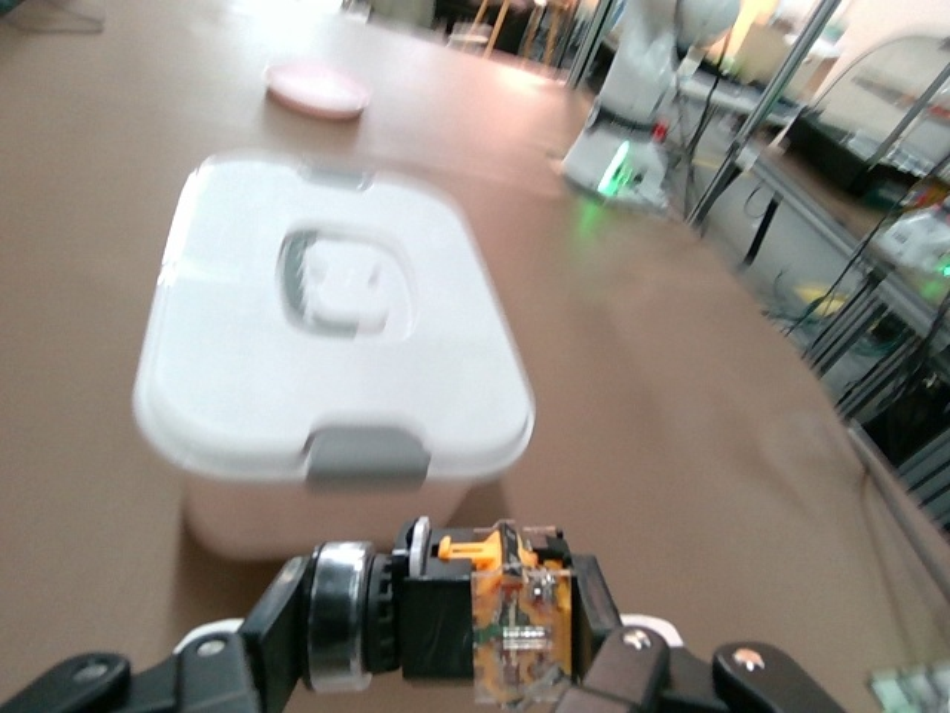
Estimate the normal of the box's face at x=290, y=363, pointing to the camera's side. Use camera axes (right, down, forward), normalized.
x=0.30, y=-0.71, z=-0.64
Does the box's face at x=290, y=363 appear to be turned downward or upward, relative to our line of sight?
Up.
